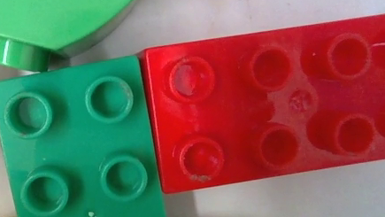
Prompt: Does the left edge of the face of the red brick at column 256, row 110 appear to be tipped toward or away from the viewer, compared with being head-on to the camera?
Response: toward the viewer

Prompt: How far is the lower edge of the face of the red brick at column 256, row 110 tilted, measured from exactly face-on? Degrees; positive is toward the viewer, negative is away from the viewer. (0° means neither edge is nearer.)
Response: -6

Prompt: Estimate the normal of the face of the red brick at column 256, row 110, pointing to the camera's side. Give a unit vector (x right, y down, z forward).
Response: (0.29, 0.09, -0.95)

